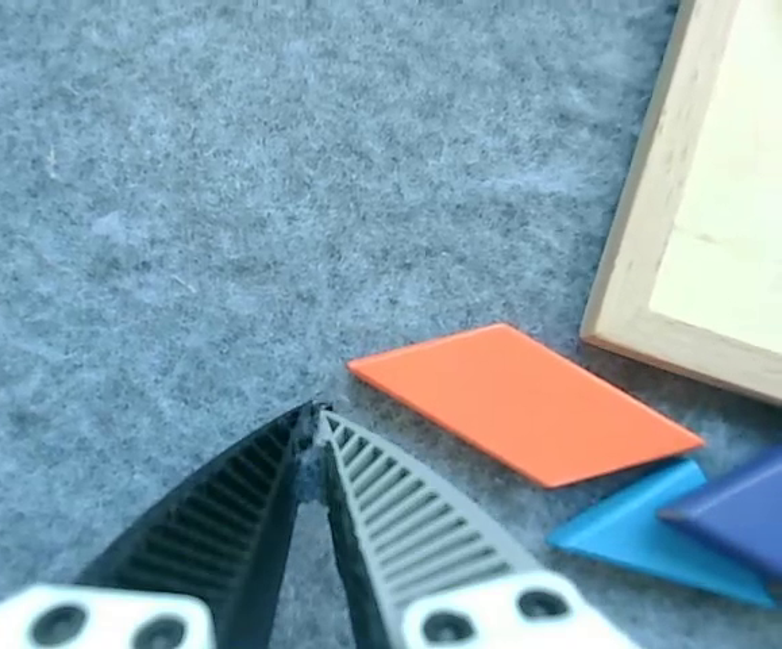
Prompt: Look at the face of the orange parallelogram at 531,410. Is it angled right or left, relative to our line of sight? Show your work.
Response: Normal (right, down, forward): (0.08, -0.09, -0.99)
Result: right

